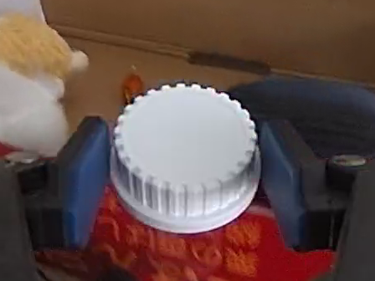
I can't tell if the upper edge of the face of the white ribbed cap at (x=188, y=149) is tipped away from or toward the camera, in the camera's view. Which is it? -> Away from the camera
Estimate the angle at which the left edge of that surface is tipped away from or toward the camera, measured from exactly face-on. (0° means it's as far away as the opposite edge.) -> Away from the camera by 2°
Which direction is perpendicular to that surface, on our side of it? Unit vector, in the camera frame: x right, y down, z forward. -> x=-0.03, y=-0.67, z=-0.74
